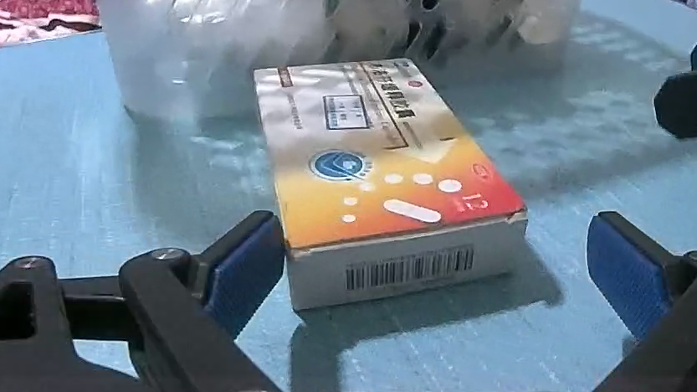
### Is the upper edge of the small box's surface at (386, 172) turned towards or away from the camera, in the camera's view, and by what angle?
54 degrees away

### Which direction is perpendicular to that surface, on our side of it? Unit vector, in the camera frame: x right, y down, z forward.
(0.00, -0.78, -0.62)

